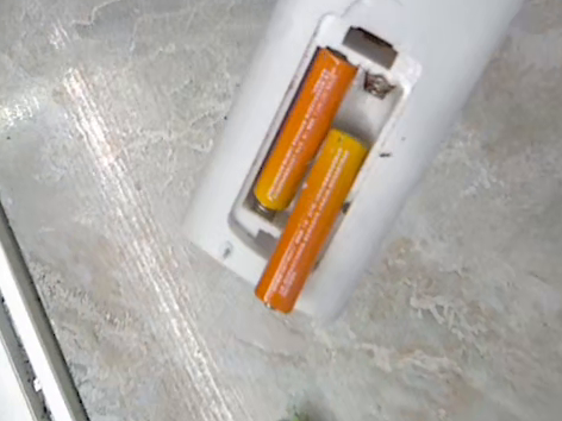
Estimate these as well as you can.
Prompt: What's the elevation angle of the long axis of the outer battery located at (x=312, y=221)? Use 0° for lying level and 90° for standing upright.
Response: 9°

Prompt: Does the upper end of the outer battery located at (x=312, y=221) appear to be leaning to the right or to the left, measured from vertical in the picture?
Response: Right

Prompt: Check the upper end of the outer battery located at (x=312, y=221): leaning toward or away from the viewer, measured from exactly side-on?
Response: Toward

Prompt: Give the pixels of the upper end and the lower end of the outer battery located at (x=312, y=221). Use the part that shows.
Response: (x=350, y=136) and (x=273, y=309)

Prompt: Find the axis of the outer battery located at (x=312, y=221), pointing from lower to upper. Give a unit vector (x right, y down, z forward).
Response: x=0.40, y=-0.86, z=-0.33

